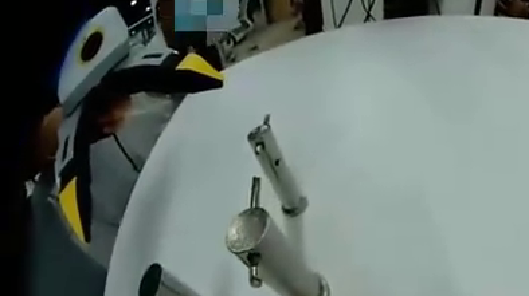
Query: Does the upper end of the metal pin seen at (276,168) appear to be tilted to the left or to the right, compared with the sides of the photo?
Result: Left
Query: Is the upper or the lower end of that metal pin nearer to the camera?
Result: Upper
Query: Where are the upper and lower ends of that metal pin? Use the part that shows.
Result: (254,122) and (300,214)
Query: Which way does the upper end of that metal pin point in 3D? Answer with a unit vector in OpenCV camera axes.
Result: (-0.42, -0.76, -0.50)
